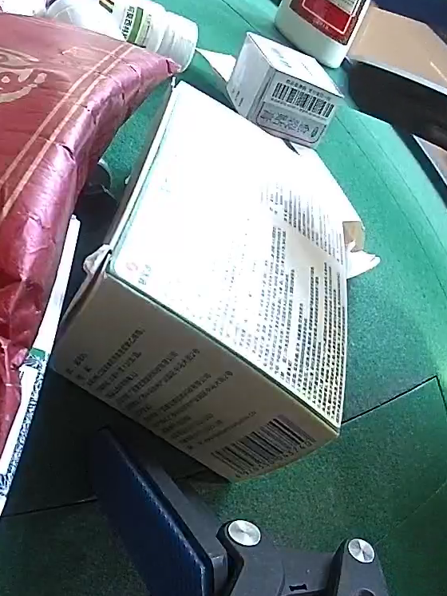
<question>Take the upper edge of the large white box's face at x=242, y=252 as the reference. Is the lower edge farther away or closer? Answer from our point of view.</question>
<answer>closer</answer>
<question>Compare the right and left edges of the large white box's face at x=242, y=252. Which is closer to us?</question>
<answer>left</answer>
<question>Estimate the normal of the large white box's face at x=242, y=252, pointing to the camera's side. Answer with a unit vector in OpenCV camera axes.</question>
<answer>x=0.54, y=-0.51, z=-0.66</answer>
